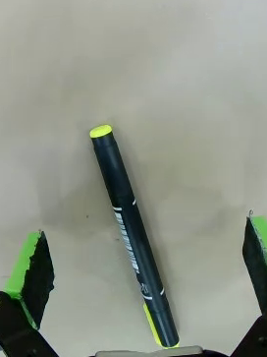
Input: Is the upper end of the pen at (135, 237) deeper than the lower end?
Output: nope
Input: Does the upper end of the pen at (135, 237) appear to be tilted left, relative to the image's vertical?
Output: yep
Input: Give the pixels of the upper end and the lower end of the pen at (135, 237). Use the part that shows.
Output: (100, 125) and (171, 347)
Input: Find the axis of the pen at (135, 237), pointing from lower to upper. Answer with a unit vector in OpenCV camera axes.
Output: x=-0.26, y=-0.89, z=-0.37
